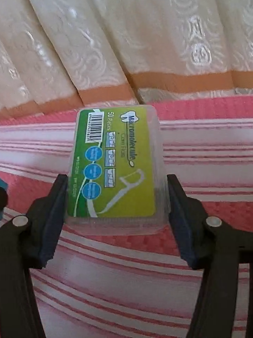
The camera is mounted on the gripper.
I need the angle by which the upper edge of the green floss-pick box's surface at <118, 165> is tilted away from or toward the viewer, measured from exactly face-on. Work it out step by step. Normal (right, down, forward): [-0.04, -0.44, -0.90]
Result: 27° away
